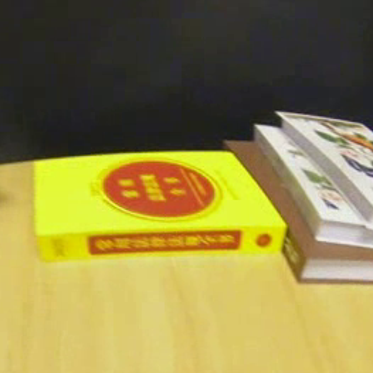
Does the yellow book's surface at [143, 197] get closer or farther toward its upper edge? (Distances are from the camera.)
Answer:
Farther
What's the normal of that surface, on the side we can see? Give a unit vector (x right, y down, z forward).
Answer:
(0.05, -0.86, -0.51)
